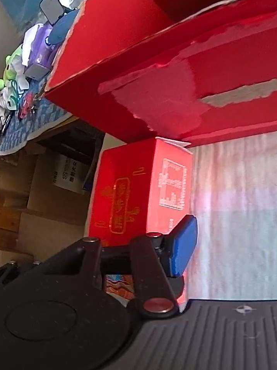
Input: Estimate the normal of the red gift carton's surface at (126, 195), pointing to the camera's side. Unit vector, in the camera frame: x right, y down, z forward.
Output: (-0.70, -0.22, -0.68)
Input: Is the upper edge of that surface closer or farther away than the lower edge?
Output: farther away
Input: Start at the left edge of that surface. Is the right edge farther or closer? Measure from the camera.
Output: closer
